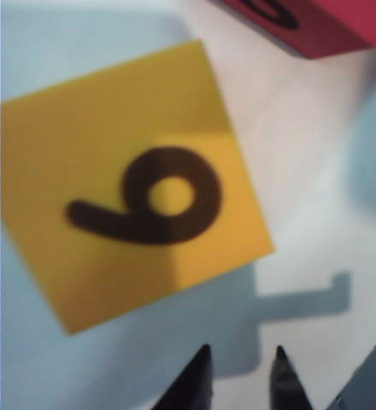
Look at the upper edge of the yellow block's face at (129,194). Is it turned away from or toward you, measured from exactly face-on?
toward
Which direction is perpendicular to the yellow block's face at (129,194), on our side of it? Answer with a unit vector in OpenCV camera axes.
[-0.02, 0.27, -0.96]
